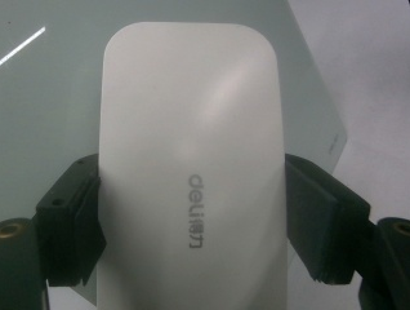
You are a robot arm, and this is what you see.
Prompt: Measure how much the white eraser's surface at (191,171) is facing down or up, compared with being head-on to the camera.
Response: Up by 5 degrees.

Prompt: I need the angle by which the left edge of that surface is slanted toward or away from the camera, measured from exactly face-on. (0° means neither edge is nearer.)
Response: Toward the camera by 4 degrees.

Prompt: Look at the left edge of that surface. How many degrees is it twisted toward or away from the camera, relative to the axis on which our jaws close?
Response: Away from the camera by 1 degree.

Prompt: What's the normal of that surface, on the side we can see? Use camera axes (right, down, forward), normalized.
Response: (0.12, -0.15, -0.98)

